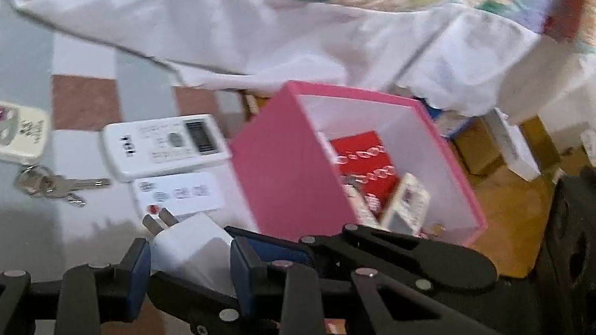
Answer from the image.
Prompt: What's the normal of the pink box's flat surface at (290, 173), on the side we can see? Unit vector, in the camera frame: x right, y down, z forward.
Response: x=-0.69, y=0.04, z=-0.72

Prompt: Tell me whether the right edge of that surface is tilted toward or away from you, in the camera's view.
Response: Toward

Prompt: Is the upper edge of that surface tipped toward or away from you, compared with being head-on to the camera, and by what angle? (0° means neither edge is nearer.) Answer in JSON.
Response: {"direction": "toward", "degrees": 4}

